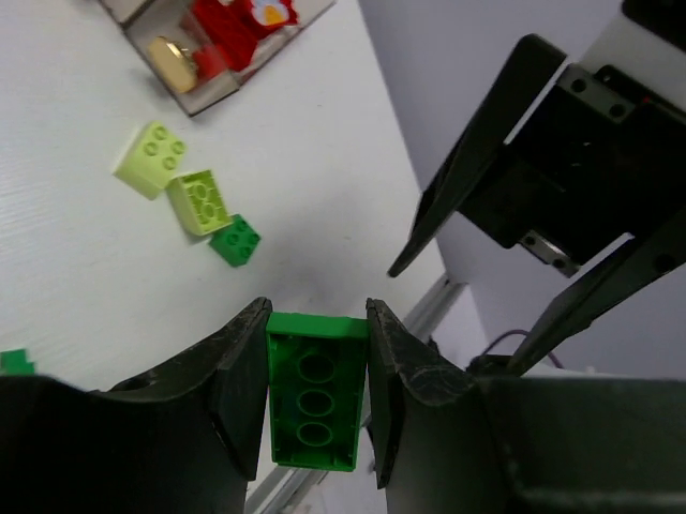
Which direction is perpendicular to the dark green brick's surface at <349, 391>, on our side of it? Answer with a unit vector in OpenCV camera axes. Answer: [-0.04, 0.41, -0.91]
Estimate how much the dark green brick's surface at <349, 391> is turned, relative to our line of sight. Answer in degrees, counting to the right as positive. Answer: -2
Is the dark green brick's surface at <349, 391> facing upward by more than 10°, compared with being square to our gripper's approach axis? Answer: yes
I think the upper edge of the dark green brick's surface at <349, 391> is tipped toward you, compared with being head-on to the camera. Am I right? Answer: yes
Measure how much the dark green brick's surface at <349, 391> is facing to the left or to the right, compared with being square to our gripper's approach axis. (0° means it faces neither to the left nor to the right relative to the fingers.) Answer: 3° to the left
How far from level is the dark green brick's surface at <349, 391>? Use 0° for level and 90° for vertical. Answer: 64°
